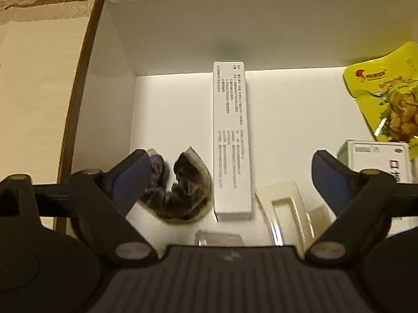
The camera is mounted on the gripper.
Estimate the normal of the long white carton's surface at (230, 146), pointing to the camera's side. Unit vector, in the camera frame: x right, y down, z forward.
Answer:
[-0.04, -0.30, -0.95]
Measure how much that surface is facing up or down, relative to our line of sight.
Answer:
19 degrees up
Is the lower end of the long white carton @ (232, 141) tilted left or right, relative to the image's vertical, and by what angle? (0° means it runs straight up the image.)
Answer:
1 degree right
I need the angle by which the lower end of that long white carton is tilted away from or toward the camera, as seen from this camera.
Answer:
21 degrees toward
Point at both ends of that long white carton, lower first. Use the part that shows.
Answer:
(234, 220) and (230, 61)
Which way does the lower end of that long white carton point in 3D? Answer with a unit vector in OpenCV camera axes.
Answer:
[0.00, 0.95, -0.30]
